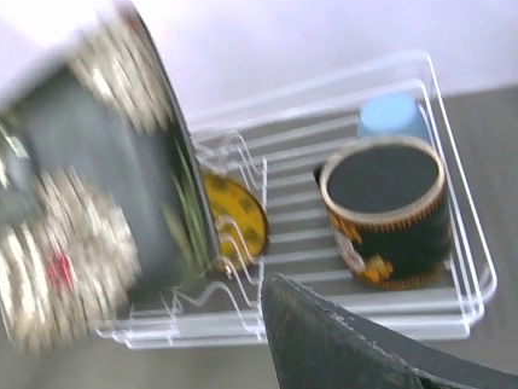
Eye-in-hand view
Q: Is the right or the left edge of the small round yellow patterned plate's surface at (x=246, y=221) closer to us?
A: the right edge
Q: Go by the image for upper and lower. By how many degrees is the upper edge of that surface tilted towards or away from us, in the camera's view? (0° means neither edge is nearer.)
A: 20 degrees towards us
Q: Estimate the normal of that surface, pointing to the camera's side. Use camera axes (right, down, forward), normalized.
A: x=-0.26, y=0.28, z=-0.93
